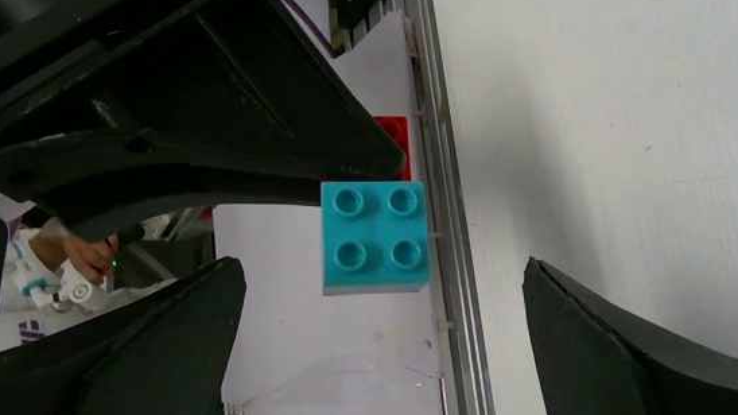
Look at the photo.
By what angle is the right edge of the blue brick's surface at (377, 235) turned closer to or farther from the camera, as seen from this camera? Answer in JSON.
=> {"direction": "farther", "degrees": 1}
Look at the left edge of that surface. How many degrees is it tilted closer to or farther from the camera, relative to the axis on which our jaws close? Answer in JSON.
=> {"direction": "closer", "degrees": 4}
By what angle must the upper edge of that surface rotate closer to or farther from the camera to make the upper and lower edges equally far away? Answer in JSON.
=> {"turn": "closer", "degrees": 14}
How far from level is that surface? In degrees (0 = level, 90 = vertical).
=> 62 deg
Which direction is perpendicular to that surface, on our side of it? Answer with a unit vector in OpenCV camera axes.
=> (0.00, -0.29, -0.96)
